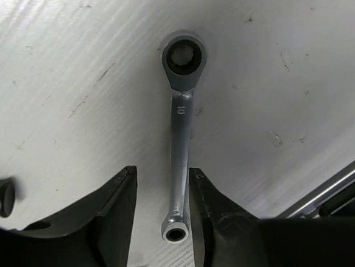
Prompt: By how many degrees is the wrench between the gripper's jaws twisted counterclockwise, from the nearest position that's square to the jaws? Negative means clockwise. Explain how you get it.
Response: Ends: upper (185, 31); lower (176, 243)
Axis, lower to upper (right, down, forward): [0.03, -0.87, -0.49]
Fingers: [0.00, -0.76, 0.65]
Result: -2

